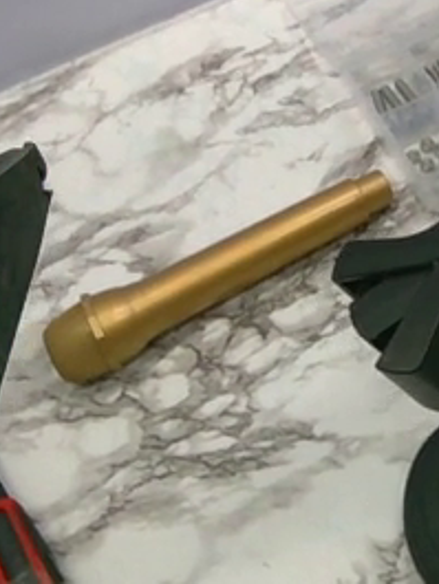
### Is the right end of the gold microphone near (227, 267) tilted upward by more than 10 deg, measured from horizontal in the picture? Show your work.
Ends: right (389, 181); left (52, 360)
Result: Yes.

